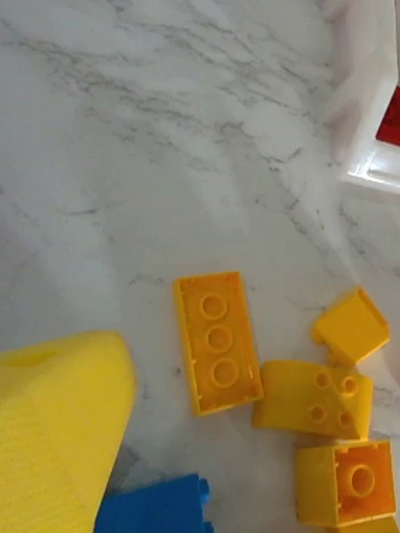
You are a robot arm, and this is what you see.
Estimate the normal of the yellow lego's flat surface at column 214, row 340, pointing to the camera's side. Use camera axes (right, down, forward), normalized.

x=0.19, y=-0.24, z=-0.95

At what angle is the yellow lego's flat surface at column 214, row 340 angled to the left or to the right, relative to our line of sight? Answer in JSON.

{"direction": "right", "degrees": 12}

